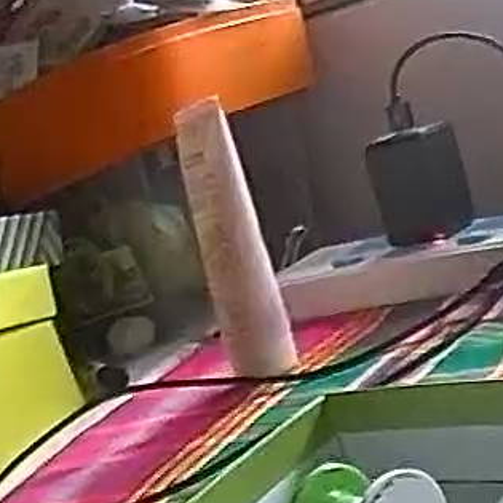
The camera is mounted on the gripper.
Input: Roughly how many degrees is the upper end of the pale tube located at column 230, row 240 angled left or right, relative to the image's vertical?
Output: 15° left
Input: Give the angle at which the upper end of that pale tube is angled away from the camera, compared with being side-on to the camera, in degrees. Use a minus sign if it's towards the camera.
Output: -5
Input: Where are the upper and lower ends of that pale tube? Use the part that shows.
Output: column 196, row 101 and column 270, row 381
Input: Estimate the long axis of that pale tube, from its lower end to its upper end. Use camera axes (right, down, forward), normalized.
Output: (-0.29, -0.95, -0.10)
